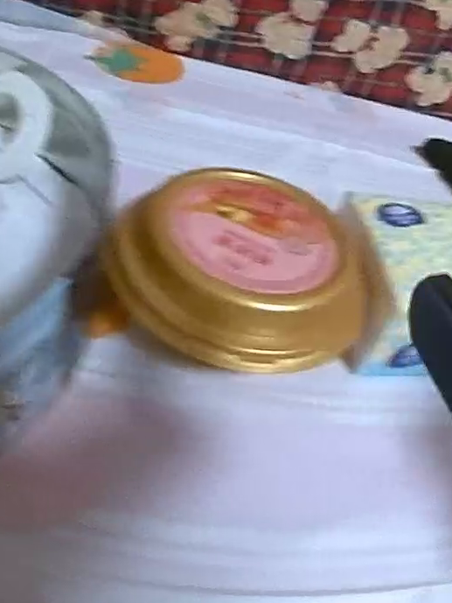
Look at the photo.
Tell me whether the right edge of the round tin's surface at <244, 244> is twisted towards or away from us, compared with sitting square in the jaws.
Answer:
Away from us
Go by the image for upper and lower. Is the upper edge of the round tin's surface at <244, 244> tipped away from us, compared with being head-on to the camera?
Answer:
Yes
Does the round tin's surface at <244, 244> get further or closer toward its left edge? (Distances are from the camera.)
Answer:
Closer
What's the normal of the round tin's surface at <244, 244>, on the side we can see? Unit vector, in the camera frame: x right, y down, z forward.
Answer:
[0.25, -0.66, -0.71]
